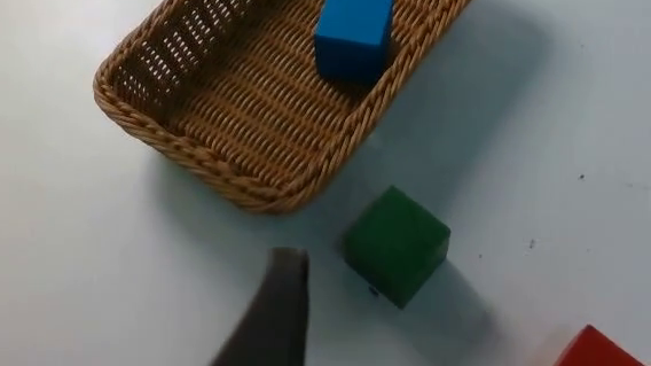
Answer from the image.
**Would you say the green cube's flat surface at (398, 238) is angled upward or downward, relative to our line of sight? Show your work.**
Normal (right, down, forward): [-0.05, -0.43, -0.90]
Result: Upward.

